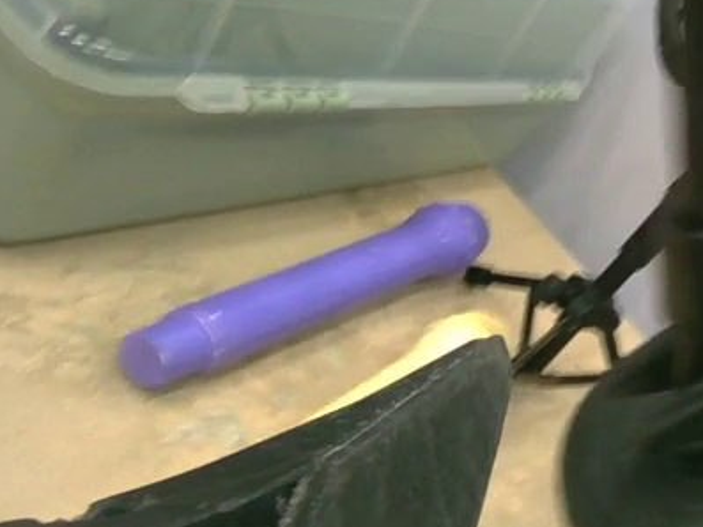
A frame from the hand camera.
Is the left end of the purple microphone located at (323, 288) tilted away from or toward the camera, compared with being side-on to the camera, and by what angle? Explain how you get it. Ends: left (122, 369); right (487, 223)
Axis, right to left (right, down, forward): x=-0.65, y=0.27, z=-0.71
Result: Toward by 45 deg
